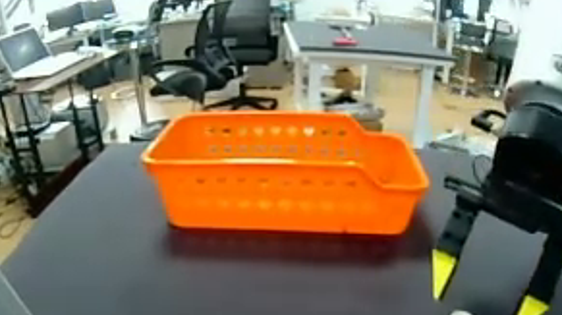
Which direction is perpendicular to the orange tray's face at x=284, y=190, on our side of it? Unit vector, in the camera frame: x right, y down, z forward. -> x=-0.08, y=0.55, z=-0.83
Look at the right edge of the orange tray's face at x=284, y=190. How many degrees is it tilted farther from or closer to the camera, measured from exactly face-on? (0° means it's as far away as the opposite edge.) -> 5° closer to the camera
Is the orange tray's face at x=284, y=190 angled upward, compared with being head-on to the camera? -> no
